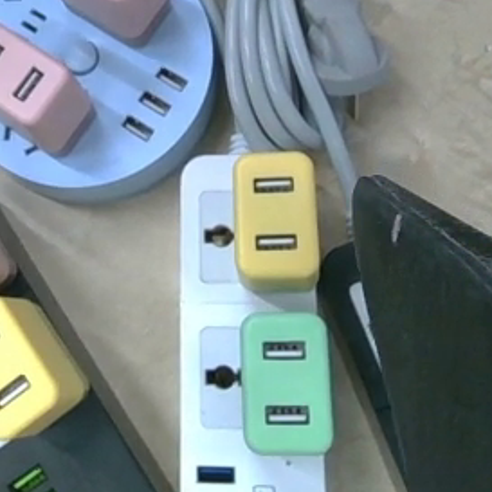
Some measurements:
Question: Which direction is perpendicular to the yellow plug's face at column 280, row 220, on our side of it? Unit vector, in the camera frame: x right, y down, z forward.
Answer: (-0.06, -0.15, -0.99)

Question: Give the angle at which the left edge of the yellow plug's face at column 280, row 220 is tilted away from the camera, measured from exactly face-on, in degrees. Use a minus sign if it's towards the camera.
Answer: 1

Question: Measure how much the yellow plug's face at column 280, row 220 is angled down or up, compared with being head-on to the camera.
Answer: up by 10 deg

